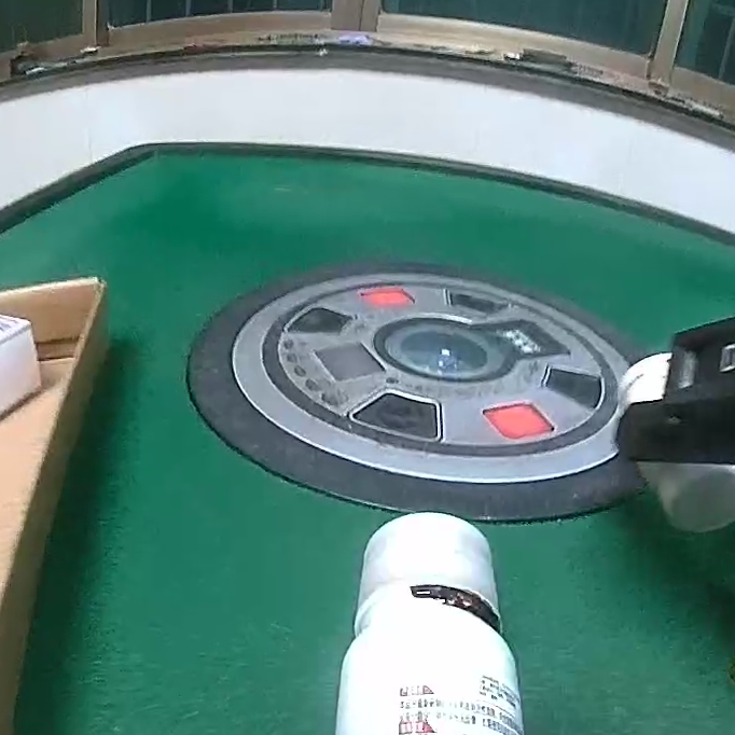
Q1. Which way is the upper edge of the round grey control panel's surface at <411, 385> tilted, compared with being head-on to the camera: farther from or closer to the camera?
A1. Farther

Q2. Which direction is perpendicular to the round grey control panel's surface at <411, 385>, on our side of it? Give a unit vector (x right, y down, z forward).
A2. [0.06, -0.86, -0.50]

